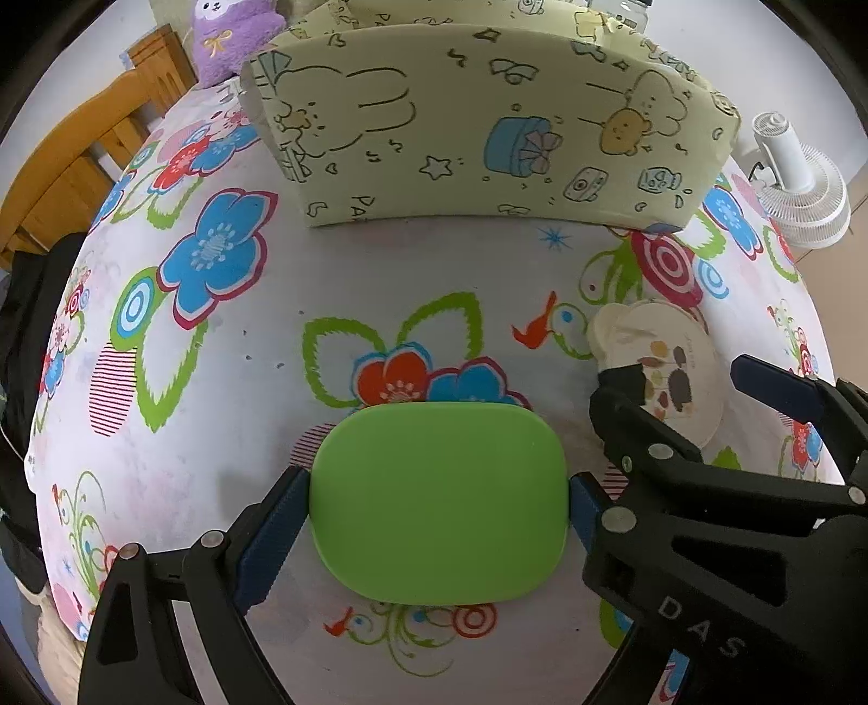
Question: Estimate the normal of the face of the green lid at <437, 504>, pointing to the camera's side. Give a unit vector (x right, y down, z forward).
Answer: [-0.01, -0.31, -0.95]

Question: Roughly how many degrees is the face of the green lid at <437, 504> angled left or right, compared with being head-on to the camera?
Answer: 0°

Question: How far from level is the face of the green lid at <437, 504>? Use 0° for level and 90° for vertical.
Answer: 2°

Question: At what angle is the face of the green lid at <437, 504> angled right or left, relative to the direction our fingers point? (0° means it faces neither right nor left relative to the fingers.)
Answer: 1° left

